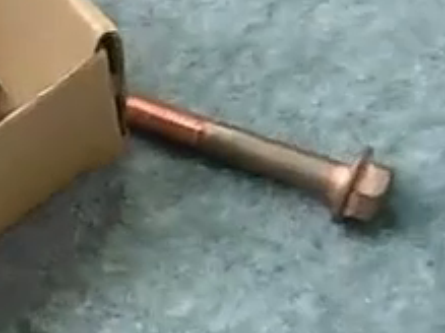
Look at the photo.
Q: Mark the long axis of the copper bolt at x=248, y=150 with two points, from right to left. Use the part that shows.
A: x=384, y=198 and x=124, y=107
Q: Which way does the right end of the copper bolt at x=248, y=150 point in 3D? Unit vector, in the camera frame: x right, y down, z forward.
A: (0.90, 0.36, -0.24)
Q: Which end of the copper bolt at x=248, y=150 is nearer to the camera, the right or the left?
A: right
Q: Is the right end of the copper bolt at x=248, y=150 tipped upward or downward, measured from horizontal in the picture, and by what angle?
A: 19° down
